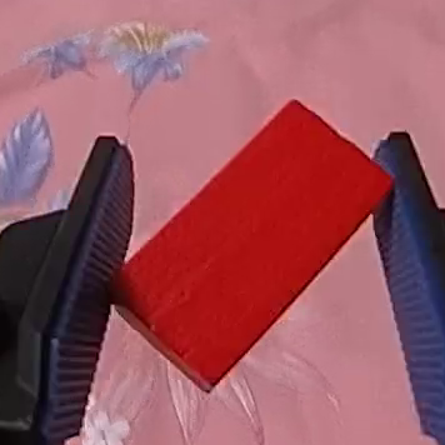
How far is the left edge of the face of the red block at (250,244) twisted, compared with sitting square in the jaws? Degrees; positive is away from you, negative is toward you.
-2
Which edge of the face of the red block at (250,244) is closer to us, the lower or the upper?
lower
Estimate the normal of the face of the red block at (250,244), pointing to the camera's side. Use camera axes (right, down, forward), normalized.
[0.00, -0.32, -0.95]
